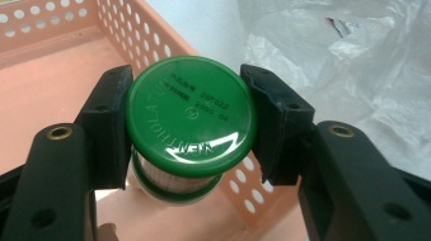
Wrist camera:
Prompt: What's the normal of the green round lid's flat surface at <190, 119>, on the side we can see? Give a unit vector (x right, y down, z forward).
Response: x=0.19, y=-0.42, z=-0.89

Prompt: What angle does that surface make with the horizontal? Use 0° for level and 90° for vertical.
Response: 11°

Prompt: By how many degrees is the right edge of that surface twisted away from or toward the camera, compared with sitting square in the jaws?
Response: 3° away

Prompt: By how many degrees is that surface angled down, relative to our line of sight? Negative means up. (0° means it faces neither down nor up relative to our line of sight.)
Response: -25

